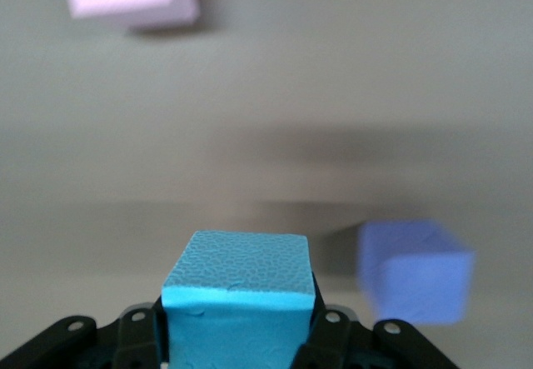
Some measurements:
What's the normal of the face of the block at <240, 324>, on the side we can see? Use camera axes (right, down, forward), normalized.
(-0.01, 0.18, -0.98)
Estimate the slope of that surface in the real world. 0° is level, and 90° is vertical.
8°
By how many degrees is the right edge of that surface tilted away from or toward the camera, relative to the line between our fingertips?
toward by 1°
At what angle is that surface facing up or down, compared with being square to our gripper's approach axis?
down by 1°
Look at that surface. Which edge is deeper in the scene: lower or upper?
lower
